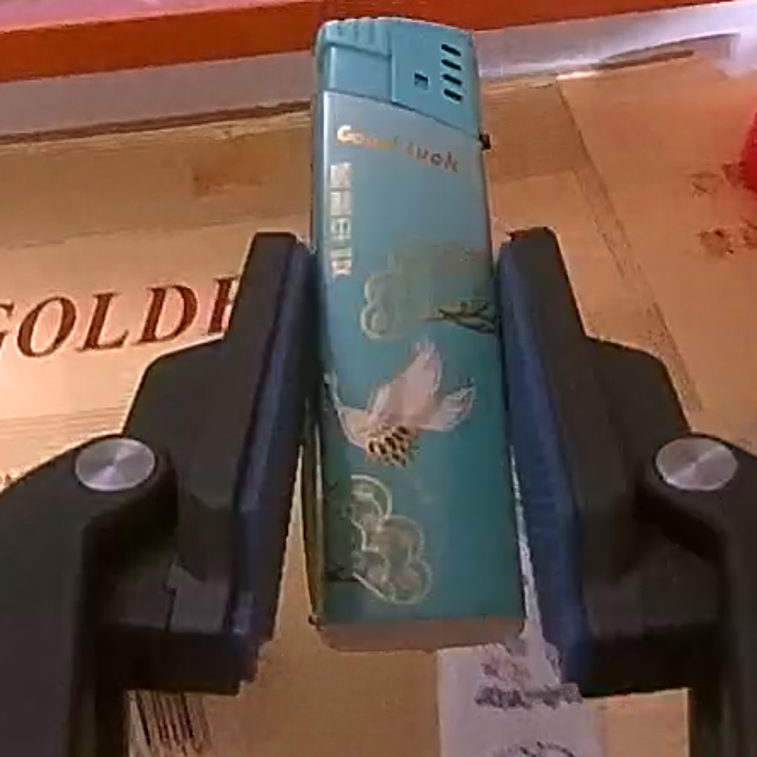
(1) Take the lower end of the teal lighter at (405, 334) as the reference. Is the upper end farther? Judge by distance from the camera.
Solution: yes
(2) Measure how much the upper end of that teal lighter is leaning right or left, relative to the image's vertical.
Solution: left by 1 degree
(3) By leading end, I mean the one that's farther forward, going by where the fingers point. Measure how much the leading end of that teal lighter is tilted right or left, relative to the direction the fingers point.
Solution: left by 1 degree
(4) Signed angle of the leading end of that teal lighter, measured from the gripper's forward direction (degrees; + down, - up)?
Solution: -30
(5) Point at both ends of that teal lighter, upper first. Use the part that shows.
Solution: (400, 16) and (410, 649)
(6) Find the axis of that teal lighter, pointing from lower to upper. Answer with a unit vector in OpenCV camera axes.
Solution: [0.00, -0.92, 0.40]
